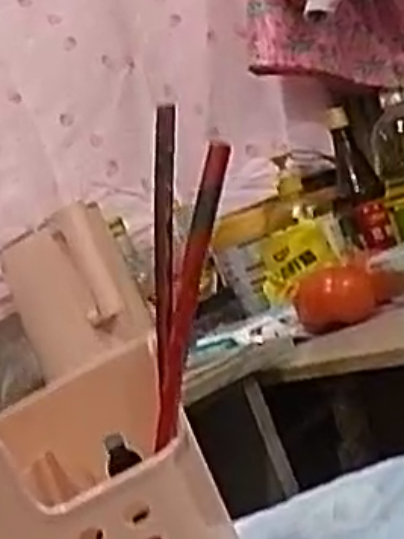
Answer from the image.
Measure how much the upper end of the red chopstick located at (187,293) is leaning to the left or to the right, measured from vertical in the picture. right by 11°
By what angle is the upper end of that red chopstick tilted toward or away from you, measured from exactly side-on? away by 2°
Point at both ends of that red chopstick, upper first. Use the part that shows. (221,140) and (162,449)
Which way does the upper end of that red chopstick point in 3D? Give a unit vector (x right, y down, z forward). [0.14, -0.99, 0.06]
